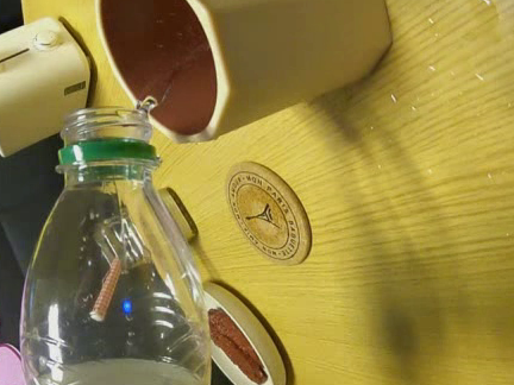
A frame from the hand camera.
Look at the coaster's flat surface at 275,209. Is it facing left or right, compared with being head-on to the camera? left
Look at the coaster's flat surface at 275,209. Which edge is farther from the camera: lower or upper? the lower edge
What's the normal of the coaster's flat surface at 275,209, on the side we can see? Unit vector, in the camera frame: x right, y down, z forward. x=-0.76, y=0.40, z=-0.51
